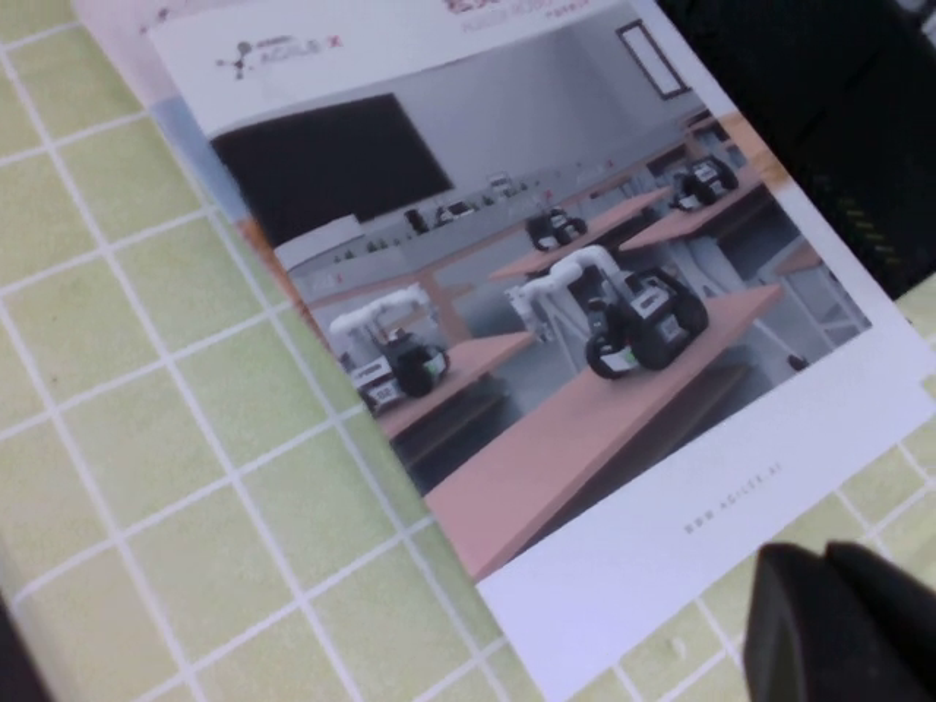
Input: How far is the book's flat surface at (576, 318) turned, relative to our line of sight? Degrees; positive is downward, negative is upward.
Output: -27
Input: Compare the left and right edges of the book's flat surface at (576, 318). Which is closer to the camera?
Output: Left
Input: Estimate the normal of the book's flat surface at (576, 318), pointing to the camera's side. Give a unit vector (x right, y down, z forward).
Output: [0.25, -0.39, -0.88]
